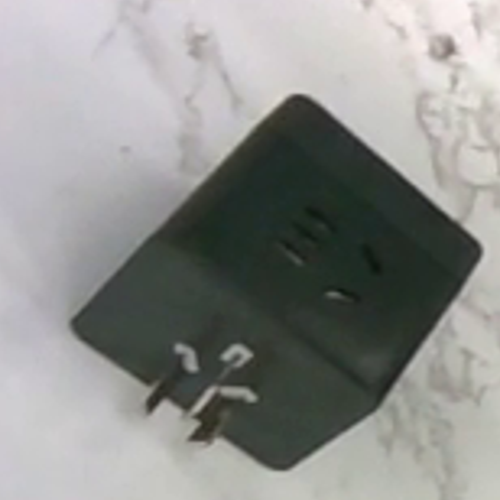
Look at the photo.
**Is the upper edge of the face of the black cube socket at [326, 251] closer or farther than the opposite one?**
farther

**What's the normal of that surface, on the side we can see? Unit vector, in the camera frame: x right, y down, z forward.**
(0.32, -0.41, -0.86)

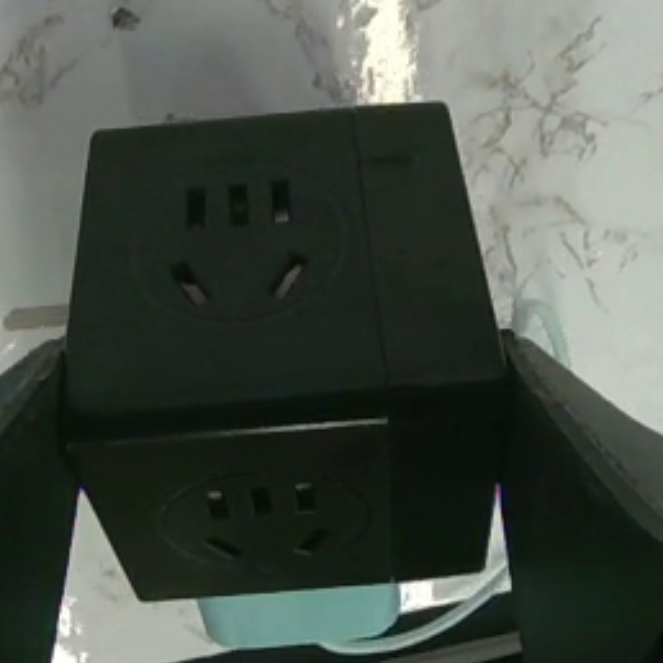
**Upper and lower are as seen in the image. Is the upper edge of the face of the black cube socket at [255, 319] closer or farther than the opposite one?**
farther

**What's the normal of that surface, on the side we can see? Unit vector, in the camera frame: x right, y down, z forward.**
(-0.02, -0.59, -0.81)

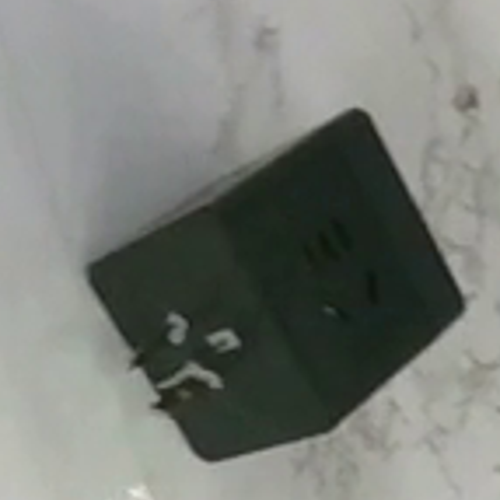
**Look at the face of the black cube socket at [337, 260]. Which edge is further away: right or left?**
the right edge

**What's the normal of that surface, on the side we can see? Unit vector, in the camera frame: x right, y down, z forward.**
(0.52, -0.28, -0.81)

